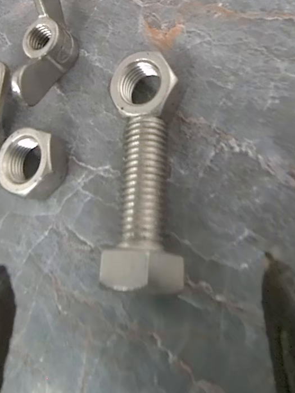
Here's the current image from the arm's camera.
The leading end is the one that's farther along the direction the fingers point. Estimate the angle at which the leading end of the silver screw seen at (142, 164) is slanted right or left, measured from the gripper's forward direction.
1 degree right
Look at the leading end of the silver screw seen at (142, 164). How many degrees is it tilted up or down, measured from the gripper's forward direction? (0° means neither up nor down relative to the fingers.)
29 degrees up
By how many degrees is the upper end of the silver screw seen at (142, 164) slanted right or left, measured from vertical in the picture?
0 degrees
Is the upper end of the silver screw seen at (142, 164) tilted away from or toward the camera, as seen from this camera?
Away
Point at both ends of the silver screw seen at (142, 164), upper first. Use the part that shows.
(142, 51) and (143, 293)
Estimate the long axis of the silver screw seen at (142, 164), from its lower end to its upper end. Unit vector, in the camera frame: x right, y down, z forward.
(-0.01, -0.96, 0.29)
